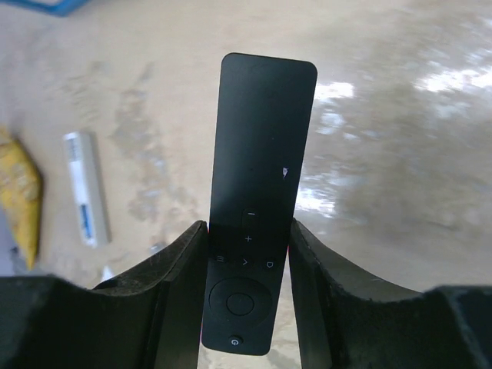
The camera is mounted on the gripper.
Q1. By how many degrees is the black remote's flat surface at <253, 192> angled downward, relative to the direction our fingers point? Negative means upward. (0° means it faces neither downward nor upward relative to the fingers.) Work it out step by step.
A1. Normal (right, down, forward): x=-0.07, y=0.29, z=-0.95
Fingers: x=0.01, y=-0.76, z=0.65
Result: -32

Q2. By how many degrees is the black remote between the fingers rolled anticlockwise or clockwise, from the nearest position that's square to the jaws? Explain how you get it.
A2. Ends: upper <268, 57>; lower <236, 353>
Axis, lower to upper (right, down, forward): x=0.10, y=-0.95, z=-0.30
Fingers: x=0.01, y=-0.76, z=0.65
Result: 7° clockwise.

